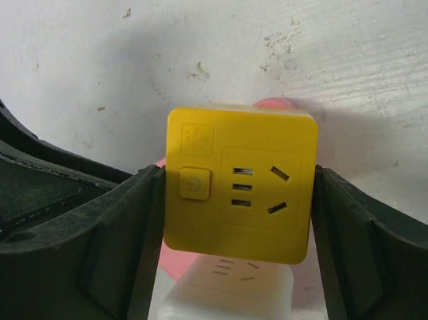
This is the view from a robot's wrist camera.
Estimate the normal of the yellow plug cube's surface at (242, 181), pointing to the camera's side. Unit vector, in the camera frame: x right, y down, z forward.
x=-0.25, y=0.13, z=-0.96
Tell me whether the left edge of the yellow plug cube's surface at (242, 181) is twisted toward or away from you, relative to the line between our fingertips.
Away from me
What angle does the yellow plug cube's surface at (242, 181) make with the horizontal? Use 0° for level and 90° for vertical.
24 degrees
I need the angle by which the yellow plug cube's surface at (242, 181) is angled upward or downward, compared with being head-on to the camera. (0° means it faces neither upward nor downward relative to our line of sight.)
Downward by 11 degrees
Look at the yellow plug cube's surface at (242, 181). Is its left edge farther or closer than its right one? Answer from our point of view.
Farther
